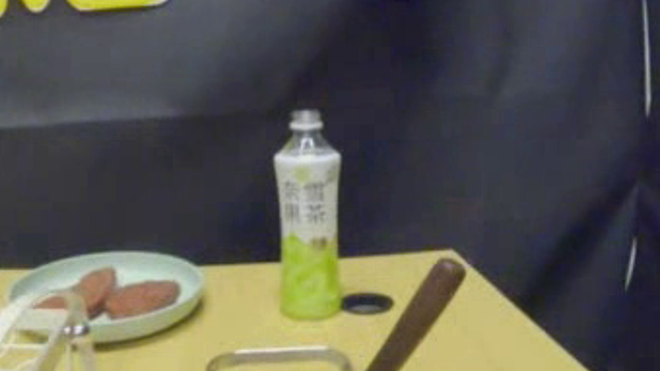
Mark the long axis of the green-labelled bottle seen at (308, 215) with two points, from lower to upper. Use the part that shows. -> (310, 319) and (306, 111)
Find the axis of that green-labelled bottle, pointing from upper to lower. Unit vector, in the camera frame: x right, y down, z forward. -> x=0.01, y=0.99, z=0.16
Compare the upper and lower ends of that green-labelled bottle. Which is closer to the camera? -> Upper.
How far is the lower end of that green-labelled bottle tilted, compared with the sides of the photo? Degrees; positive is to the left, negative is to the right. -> -1
